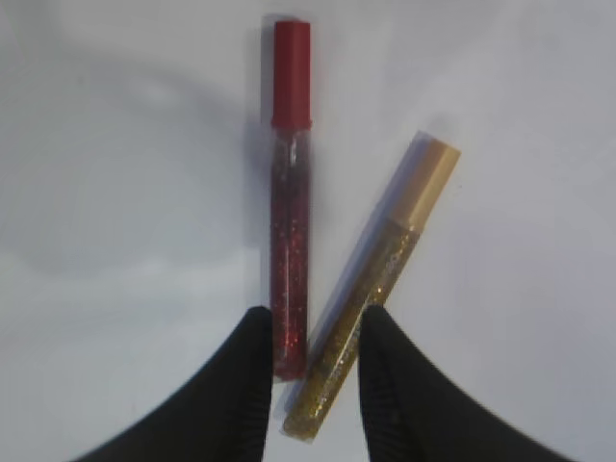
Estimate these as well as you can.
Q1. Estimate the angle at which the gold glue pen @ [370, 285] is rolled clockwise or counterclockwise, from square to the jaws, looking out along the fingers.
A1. 23° clockwise

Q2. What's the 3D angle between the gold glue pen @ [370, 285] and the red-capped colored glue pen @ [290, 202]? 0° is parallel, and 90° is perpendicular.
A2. 23°

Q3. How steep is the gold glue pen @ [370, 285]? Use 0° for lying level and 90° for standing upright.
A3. 2°

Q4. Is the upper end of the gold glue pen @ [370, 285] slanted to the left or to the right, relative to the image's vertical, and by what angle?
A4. 26° to the right

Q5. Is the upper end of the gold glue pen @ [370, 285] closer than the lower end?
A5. yes

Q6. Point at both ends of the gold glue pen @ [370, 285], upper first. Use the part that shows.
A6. [441, 141] and [296, 439]

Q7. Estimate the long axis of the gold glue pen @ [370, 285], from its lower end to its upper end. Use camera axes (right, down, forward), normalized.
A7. x=0.40, y=-0.89, z=-0.23

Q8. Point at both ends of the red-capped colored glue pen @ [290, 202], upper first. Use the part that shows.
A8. [291, 21] and [289, 379]

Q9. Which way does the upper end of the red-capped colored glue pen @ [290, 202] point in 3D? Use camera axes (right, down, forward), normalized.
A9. x=0.02, y=-0.95, z=-0.30

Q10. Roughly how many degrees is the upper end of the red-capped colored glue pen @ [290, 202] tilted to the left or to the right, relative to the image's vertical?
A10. 0°

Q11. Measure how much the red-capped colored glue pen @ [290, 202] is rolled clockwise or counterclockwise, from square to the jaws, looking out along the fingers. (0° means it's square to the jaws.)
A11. 0°

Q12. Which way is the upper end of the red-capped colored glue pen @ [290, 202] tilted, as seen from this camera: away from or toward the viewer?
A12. toward the viewer

